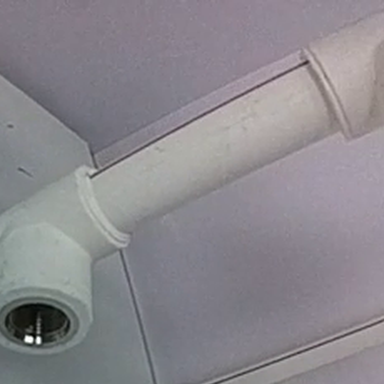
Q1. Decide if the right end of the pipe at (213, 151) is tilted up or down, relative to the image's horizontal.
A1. up

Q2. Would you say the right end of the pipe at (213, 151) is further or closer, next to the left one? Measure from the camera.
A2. closer

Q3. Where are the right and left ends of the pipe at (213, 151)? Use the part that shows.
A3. (326, 95) and (102, 210)

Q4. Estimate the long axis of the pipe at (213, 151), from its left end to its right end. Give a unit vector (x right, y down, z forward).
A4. [0.87, -0.45, -0.22]

